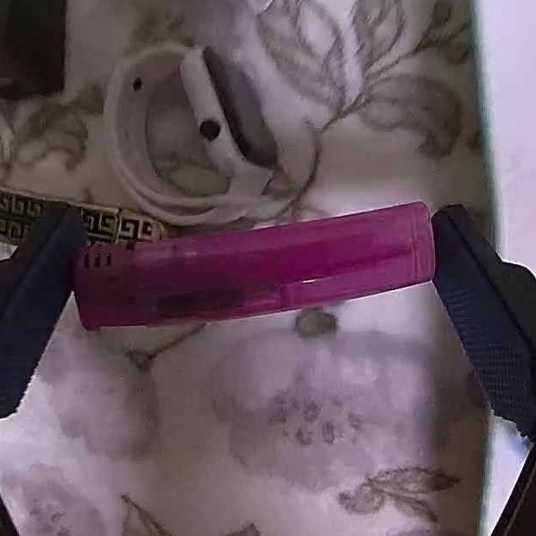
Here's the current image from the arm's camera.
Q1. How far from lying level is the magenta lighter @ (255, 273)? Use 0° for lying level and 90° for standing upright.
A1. 16 degrees

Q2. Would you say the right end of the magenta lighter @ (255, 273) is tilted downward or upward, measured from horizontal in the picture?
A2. Up

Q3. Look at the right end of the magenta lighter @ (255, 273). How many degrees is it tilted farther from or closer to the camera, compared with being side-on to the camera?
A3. Farther by 1 degree

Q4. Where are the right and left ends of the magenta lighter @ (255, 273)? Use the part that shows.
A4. (434, 234) and (74, 295)

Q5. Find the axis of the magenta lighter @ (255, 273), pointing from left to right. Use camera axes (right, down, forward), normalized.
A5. x=0.98, y=-0.18, z=0.04

